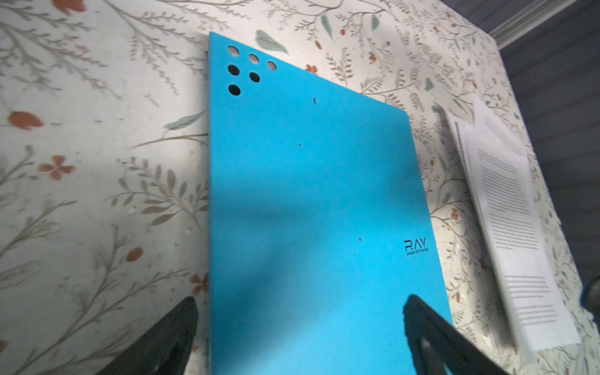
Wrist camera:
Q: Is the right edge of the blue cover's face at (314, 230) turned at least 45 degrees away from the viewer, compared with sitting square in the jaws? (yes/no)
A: No
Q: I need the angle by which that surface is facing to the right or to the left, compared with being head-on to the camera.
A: 33 degrees to the right
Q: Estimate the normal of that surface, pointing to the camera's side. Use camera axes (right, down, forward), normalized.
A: (0.48, -0.23, -0.84)
